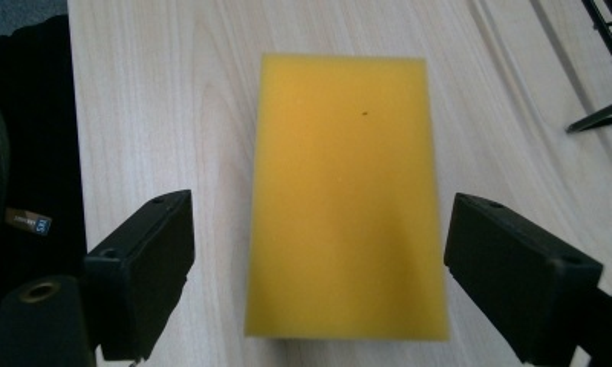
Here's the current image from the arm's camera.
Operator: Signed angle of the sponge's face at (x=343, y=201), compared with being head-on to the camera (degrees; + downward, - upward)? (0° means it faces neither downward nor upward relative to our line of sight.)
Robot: -12
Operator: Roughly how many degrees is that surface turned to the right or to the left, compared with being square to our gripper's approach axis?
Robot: to the left by 1 degree
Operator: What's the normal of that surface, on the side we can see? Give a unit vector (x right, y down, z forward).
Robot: x=0.05, y=-0.26, z=-0.96
